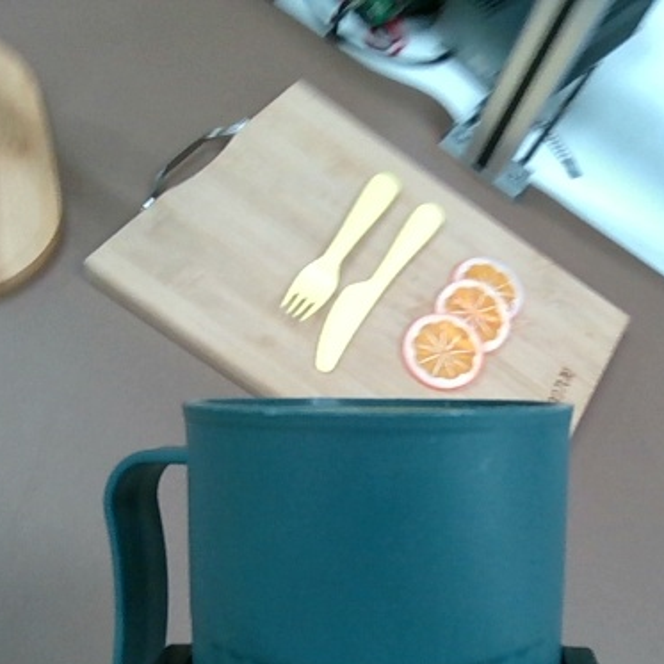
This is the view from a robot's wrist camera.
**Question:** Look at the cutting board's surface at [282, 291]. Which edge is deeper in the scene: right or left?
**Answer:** right

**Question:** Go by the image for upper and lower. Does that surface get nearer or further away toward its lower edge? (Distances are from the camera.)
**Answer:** nearer

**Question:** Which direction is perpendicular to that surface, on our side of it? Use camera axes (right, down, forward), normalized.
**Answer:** x=0.19, y=-0.53, z=-0.83

